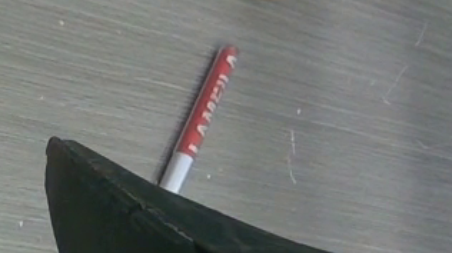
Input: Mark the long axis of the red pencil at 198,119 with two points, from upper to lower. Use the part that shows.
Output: 230,45 and 167,190
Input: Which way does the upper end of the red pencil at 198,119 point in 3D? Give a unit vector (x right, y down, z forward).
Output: x=0.31, y=-0.82, z=0.48
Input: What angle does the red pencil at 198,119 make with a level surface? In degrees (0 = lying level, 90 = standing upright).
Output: 1 degree
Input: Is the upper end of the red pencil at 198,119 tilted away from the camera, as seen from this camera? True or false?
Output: true
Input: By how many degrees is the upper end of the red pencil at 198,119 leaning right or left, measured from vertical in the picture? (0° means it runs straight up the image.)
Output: right by 24 degrees
